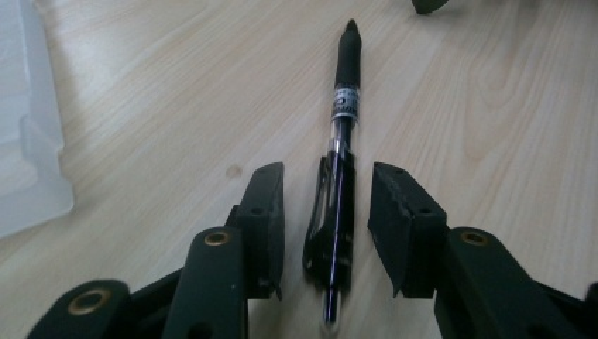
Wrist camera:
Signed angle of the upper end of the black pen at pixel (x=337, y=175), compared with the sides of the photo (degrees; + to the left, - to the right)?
-6
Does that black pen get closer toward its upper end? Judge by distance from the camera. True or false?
false
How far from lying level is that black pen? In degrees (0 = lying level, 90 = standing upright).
2°
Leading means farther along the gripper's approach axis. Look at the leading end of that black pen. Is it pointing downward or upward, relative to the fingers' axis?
up
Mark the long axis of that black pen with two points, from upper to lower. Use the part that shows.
(x=353, y=20) and (x=319, y=331)
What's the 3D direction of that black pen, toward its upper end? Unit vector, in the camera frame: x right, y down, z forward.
(0.16, -0.86, 0.49)
